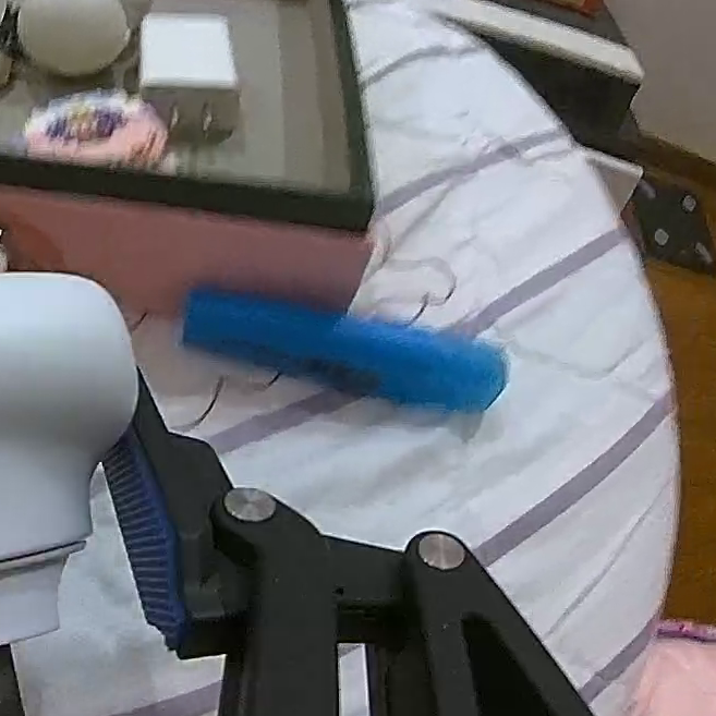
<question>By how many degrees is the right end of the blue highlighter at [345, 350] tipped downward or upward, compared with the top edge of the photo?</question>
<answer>down by 14 degrees</answer>
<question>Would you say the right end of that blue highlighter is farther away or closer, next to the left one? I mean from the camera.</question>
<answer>farther away</answer>
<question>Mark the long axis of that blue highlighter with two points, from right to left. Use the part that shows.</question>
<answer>[504, 387] and [184, 310]</answer>
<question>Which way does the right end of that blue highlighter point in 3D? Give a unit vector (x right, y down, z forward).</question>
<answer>x=0.96, y=0.24, z=0.18</answer>
